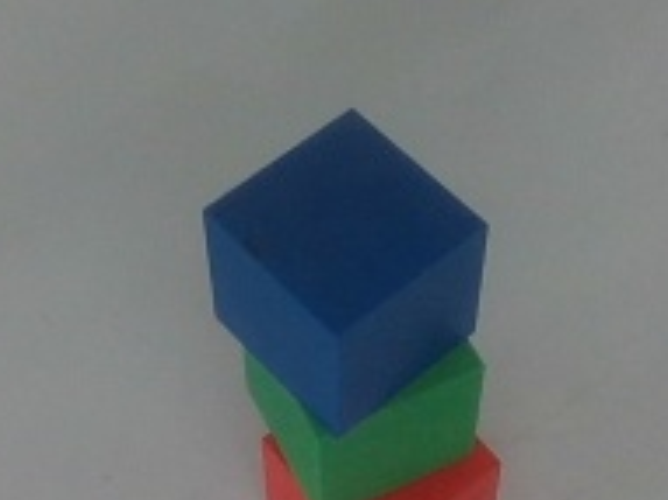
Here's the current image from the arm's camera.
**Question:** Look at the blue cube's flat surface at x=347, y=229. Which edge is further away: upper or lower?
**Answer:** The upper edge.

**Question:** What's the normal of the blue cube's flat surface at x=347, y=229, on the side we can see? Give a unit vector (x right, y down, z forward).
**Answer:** x=-0.02, y=-0.47, z=-0.88

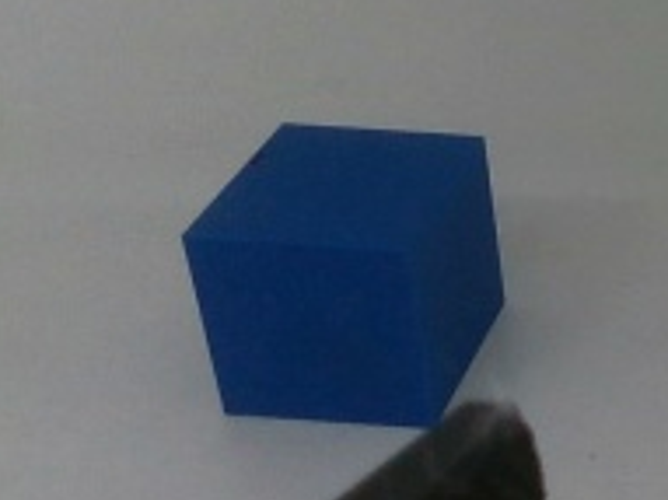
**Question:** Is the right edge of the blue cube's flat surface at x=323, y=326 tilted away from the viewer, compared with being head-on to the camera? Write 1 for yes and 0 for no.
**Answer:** 0

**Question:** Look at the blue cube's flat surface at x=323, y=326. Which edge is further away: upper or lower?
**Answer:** The lower edge.

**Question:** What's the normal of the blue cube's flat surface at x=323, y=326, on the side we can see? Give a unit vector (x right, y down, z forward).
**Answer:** x=-0.35, y=0.54, z=-0.76

